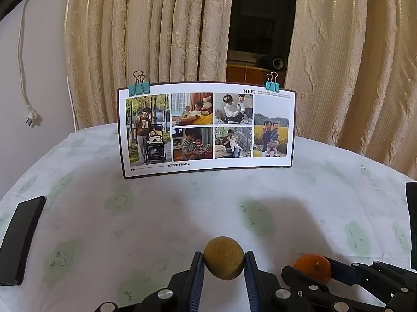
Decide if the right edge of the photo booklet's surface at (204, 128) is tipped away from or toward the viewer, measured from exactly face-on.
Away from the viewer

